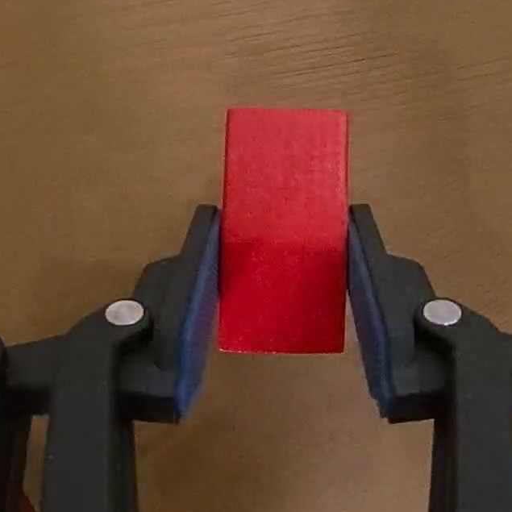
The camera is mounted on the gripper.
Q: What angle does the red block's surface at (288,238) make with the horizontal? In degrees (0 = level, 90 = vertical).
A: 10°.
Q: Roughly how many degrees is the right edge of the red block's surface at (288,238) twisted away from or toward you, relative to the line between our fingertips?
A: Away by 1°.
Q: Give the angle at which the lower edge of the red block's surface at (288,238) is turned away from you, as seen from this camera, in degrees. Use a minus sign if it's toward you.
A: 2
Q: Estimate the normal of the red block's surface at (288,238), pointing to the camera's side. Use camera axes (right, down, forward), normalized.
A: x=-0.03, y=0.08, z=-1.00
